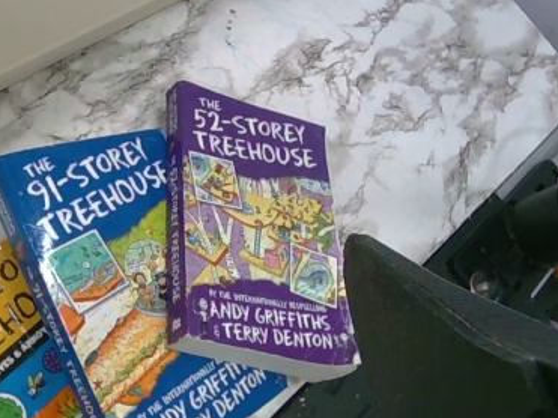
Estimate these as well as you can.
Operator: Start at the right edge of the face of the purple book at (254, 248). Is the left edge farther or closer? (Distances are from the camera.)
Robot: closer
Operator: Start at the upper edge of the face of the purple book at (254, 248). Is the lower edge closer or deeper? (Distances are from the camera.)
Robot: closer
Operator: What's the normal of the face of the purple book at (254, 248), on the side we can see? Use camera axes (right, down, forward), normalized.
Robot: x=0.63, y=-0.45, z=-0.64
